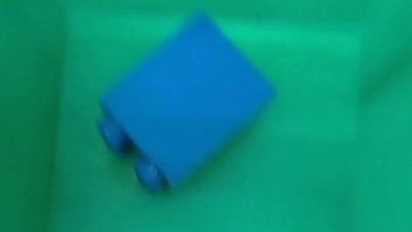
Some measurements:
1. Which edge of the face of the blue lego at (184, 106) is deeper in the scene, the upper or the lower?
The upper edge
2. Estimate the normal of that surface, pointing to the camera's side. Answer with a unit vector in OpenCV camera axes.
x=0.07, y=-0.27, z=-0.96
